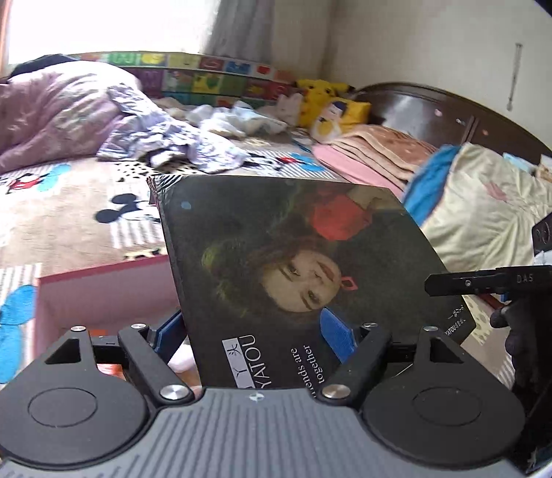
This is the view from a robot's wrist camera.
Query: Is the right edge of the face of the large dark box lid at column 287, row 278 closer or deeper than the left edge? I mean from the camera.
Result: deeper
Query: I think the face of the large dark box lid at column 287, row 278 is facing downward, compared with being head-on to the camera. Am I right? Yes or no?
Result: no
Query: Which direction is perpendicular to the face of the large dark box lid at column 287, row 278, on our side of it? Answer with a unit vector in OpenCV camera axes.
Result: [0.38, -0.59, -0.71]
